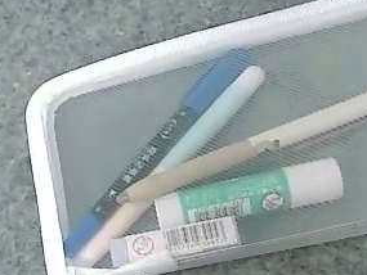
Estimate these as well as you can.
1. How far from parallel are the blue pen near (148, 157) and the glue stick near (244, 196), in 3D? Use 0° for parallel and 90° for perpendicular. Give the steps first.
Ends: upper (244, 47); lower (64, 253)
Axis, lower to upper (right, down, forward): x=0.60, y=-0.74, z=0.32
Other ends: right (342, 177); left (156, 213)
Other axis, left to right: x=0.97, y=-0.20, z=0.11
Result: 40 degrees
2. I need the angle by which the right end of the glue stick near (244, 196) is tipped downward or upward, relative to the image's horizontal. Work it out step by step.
Ends: right (342, 177); left (156, 213)
Result: 11 degrees upward
